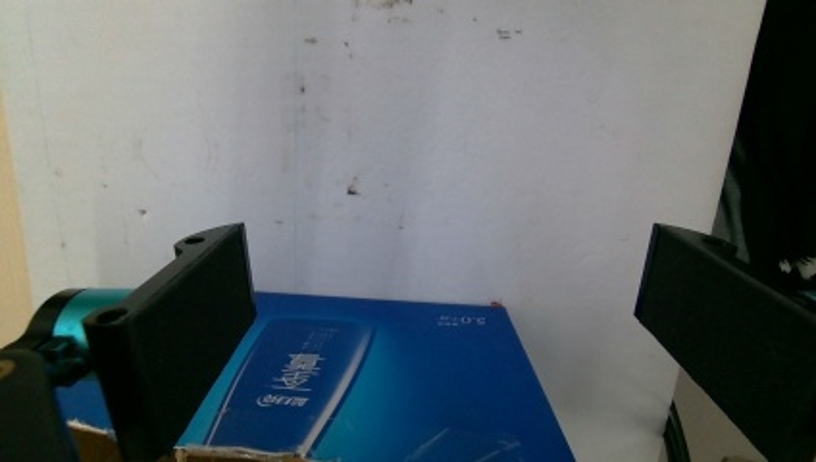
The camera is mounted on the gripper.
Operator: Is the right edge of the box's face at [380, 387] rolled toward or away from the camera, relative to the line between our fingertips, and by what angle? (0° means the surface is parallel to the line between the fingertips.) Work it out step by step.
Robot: Normal (right, down, forward): (0.05, -0.98, -0.22)
Line between the fingertips: (1.00, 0.01, 0.00)
Result: Away by 3 deg.
